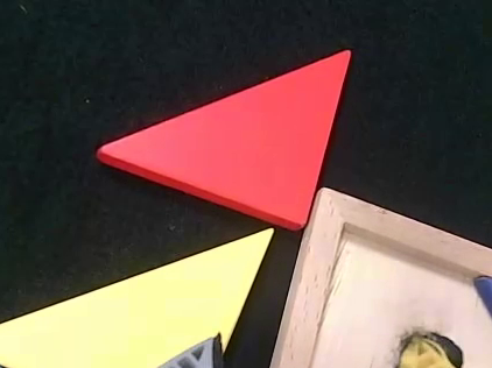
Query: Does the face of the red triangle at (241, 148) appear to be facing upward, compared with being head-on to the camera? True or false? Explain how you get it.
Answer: Normal (right, down, forward): [0.22, -0.31, -0.93]
Result: true
